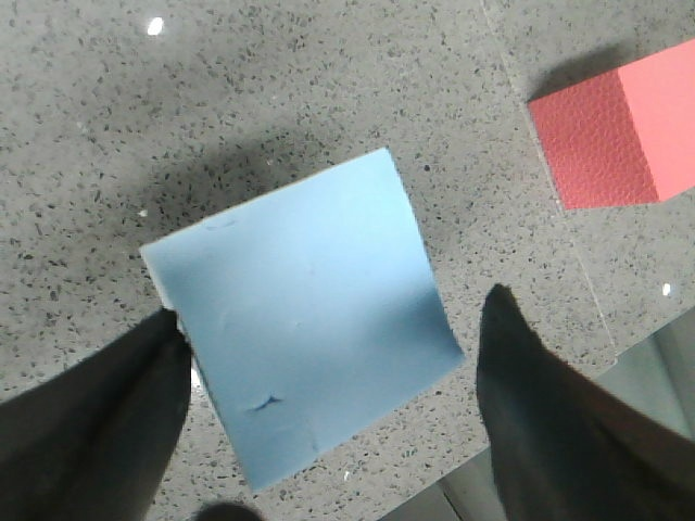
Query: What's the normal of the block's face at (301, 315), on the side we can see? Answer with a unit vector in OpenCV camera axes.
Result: [0.30, 0.02, -0.95]
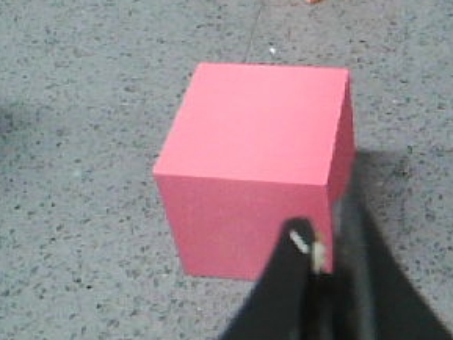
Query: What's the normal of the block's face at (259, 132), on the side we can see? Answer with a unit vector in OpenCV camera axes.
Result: [-0.15, -0.67, -0.73]
